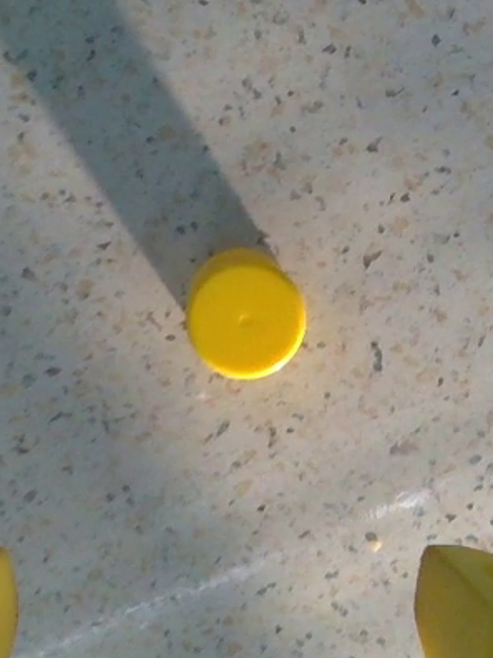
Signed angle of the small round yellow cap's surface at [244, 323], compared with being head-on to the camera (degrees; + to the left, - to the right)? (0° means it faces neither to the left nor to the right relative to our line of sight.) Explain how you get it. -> Normal (right, down, forward): x=0.05, y=0.20, z=-0.98
Result: -3
